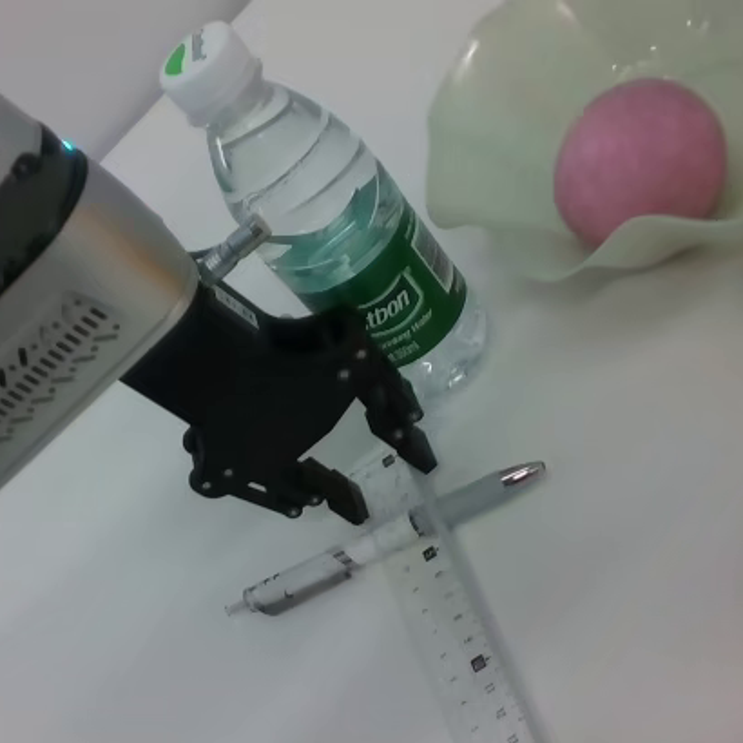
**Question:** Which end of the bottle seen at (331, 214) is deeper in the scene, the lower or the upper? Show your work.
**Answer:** Ends: lower (472, 374); upper (180, 43)
Axis, upper to lower (right, down, forward): (0.61, 0.64, 0.47)
Result: Lower

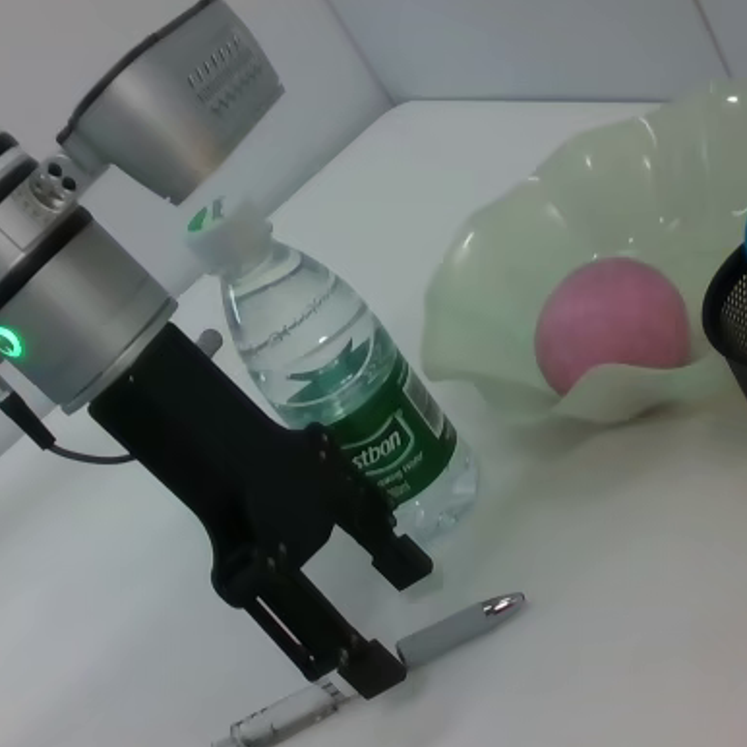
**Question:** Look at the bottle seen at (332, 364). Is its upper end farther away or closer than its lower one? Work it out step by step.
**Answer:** Ends: upper (201, 210); lower (463, 517)
Axis, lower to upper (right, down, forward): (-0.61, -0.73, -0.31)
Result: Closer

